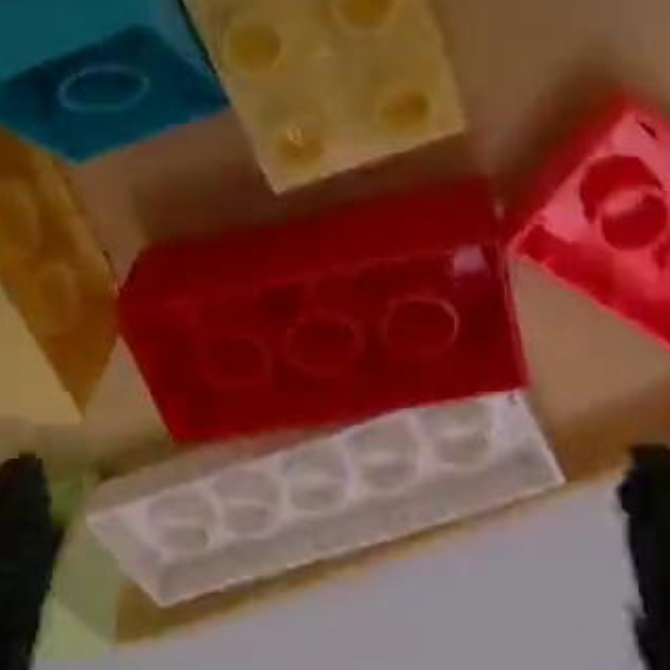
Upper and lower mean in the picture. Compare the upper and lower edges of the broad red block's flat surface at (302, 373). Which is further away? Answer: the lower edge
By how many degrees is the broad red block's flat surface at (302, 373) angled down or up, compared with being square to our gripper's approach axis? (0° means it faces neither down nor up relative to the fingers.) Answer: 3 degrees down
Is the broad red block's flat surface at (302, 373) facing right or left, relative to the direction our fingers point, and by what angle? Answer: 0 degrees
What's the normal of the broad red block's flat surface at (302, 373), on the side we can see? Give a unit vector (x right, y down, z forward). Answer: x=0.00, y=0.63, z=-0.78
